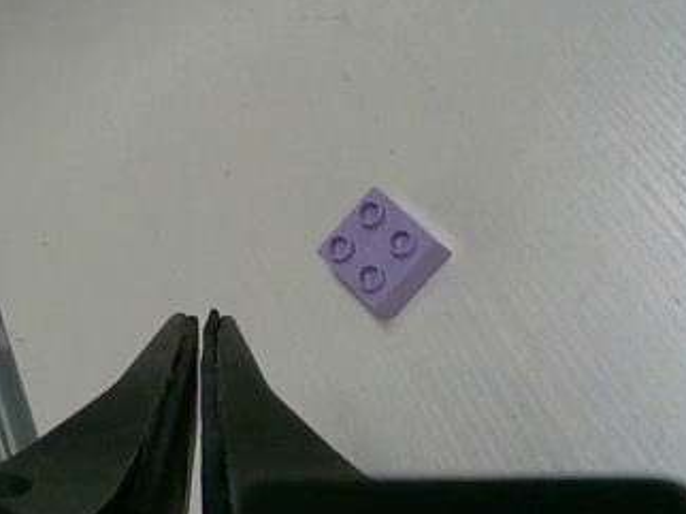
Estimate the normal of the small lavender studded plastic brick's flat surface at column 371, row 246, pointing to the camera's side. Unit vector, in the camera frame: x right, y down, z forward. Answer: [-0.39, -0.21, -0.90]
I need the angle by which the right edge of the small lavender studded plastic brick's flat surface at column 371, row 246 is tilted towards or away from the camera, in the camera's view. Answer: 22° towards the camera
